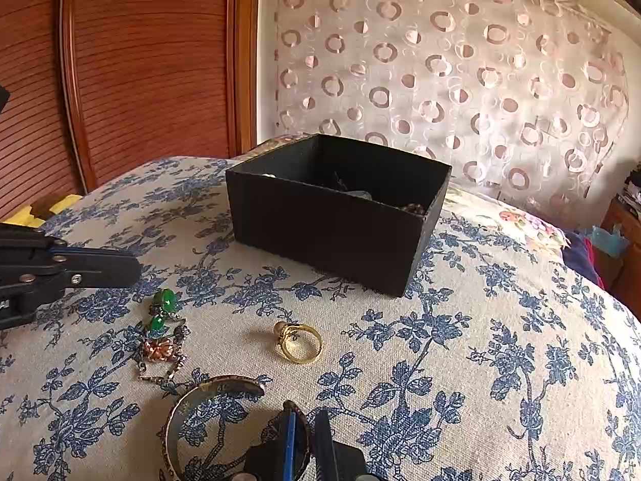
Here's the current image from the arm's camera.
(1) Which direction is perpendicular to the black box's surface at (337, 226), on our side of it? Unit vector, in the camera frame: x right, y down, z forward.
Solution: [-0.46, 0.45, -0.77]
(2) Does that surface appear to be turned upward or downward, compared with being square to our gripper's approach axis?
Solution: down
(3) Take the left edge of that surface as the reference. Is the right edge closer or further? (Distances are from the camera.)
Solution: closer
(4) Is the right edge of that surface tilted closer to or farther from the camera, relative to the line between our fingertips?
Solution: closer
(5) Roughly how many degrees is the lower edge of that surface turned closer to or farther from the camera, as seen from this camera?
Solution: 27° farther
